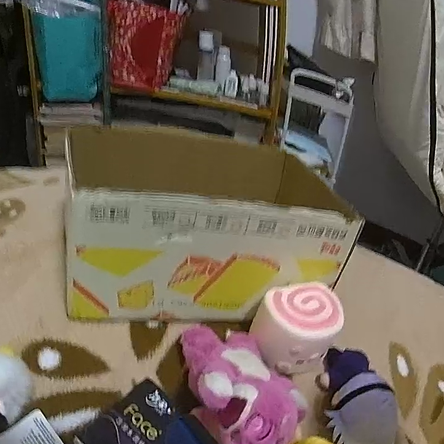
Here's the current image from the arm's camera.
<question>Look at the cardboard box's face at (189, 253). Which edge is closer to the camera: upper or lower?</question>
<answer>The upper edge.</answer>
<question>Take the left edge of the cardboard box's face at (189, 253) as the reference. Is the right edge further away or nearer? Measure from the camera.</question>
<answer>Further away.</answer>
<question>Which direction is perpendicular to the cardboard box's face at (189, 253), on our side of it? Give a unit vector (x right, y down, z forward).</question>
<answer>(0.33, 0.54, -0.77)</answer>
